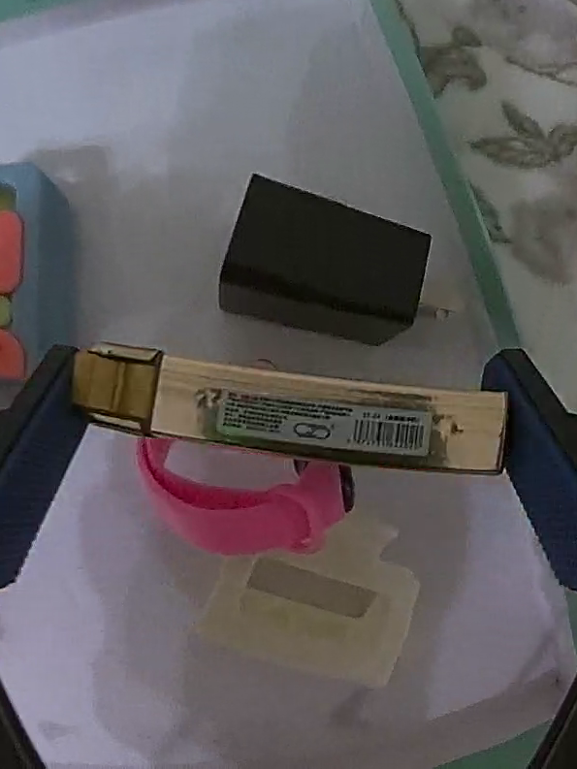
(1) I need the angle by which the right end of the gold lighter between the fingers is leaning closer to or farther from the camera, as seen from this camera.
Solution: 4 degrees closer.
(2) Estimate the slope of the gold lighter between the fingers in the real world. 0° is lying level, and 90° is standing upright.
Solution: 5 degrees.
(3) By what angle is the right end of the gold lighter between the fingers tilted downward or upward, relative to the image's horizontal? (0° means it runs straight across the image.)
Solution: 8 degrees down.
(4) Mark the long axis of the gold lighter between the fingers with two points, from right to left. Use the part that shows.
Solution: (505, 437) and (72, 373)
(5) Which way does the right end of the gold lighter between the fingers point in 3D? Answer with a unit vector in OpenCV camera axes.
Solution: [0.99, 0.15, -0.06]
